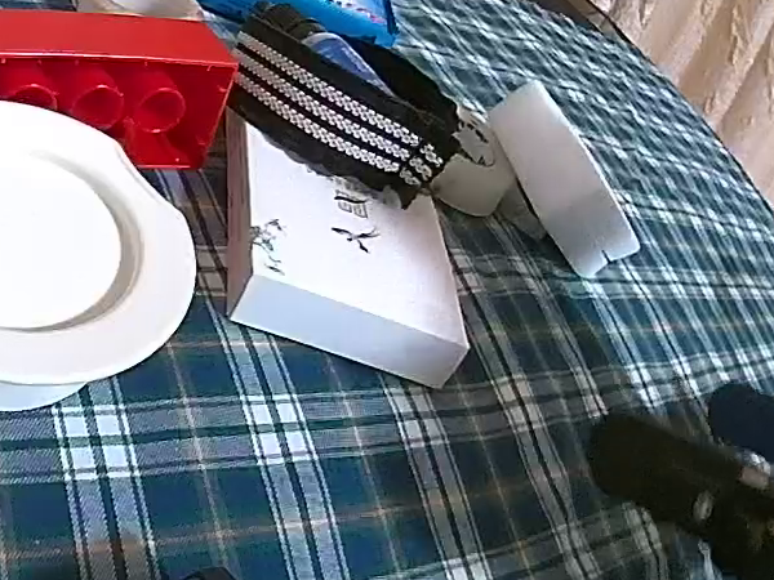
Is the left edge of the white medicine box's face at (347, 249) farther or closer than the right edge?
closer
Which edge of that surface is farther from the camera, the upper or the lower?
upper
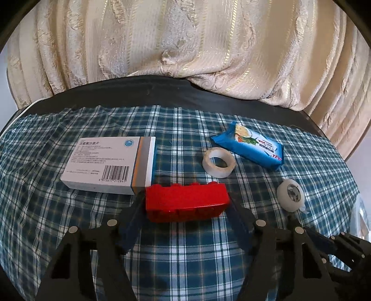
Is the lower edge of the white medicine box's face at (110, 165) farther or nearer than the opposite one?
nearer
